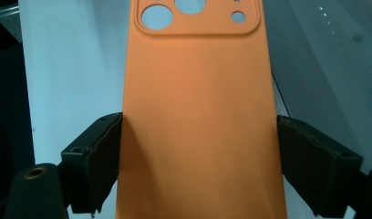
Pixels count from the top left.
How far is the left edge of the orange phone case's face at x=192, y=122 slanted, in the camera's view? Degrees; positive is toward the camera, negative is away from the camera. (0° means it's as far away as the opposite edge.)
2
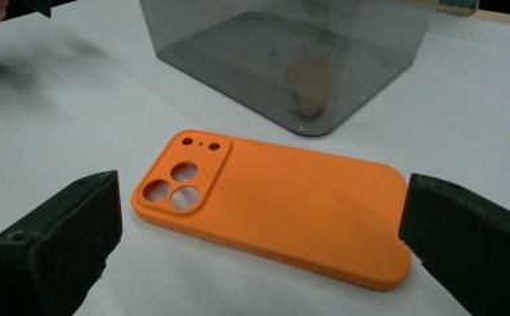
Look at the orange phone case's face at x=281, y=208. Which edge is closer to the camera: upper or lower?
the lower edge
